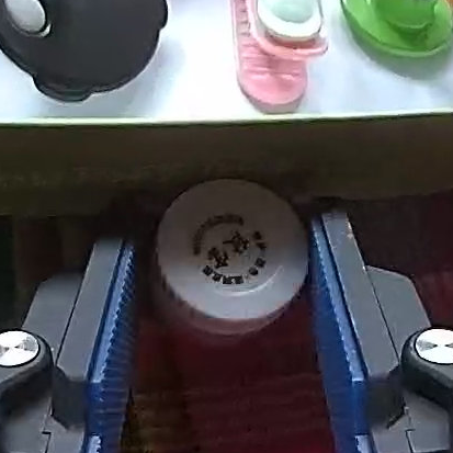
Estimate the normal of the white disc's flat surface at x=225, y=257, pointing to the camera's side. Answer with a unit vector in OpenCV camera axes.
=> x=0.12, y=-0.44, z=-0.89
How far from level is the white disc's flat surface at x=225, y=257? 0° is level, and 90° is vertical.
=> 3°
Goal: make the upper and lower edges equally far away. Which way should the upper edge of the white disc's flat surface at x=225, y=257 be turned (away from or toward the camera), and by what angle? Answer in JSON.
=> {"turn": "toward", "degrees": 24}
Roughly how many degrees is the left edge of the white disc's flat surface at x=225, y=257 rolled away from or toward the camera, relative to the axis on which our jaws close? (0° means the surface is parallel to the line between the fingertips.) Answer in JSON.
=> {"direction": "toward", "degrees": 6}
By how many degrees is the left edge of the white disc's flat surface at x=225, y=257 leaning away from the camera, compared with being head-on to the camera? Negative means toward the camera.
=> -7
